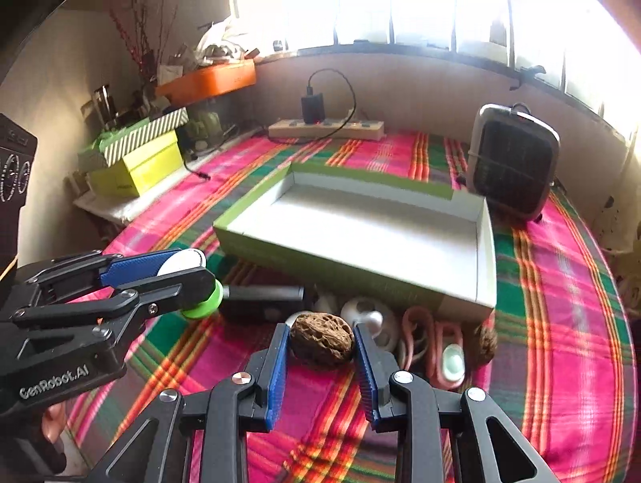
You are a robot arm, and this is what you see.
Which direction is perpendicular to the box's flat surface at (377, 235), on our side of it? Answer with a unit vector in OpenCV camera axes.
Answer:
[-0.09, -0.74, -0.66]
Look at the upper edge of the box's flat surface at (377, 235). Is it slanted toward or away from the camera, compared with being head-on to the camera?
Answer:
Away
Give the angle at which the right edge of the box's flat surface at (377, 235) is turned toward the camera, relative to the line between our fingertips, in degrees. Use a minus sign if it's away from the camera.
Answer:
6
